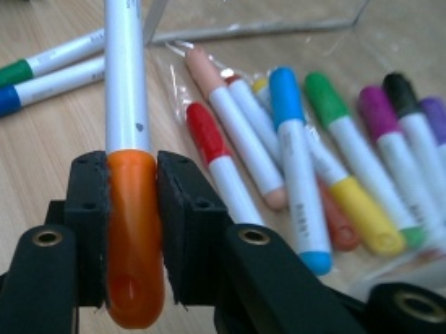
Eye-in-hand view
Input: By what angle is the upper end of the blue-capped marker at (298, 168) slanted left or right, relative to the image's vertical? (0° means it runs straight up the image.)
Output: left by 10 deg
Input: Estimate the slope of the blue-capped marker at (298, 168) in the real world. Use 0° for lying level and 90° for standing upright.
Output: 2 deg
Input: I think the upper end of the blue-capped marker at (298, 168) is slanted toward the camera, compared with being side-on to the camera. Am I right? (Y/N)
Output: N
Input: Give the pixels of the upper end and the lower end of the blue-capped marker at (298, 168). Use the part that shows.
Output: (280, 68) and (318, 274)
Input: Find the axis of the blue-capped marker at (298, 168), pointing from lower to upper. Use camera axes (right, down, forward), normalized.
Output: [-0.04, -0.85, 0.52]
